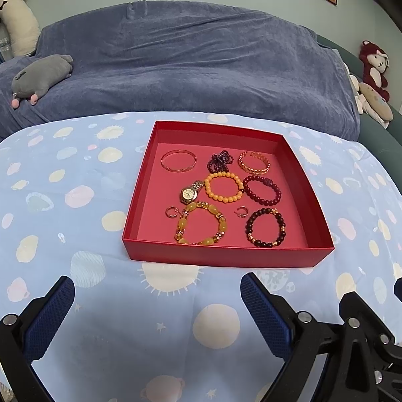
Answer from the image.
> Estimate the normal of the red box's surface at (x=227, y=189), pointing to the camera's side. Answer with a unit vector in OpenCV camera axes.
x=0.11, y=-0.66, z=-0.74
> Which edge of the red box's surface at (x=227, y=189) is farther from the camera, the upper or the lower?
Upper.
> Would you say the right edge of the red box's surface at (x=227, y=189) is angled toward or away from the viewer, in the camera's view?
Away.
